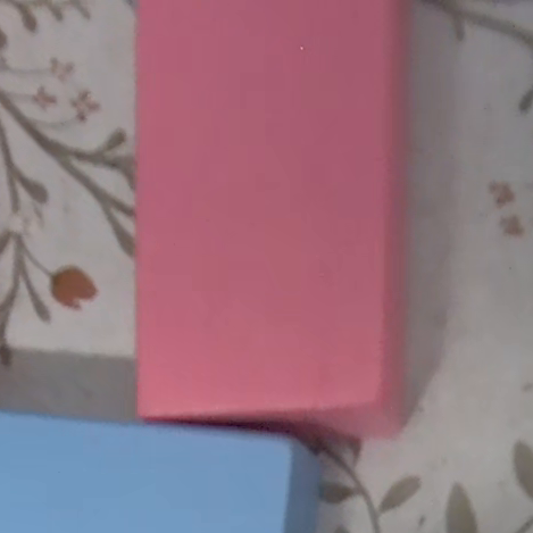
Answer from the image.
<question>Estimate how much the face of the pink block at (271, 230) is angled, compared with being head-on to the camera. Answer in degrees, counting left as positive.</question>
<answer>17</answer>
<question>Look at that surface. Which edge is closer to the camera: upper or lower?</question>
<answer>The lower edge</answer>
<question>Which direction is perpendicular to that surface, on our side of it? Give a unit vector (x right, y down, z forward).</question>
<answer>(-0.28, -0.37, -0.89)</answer>
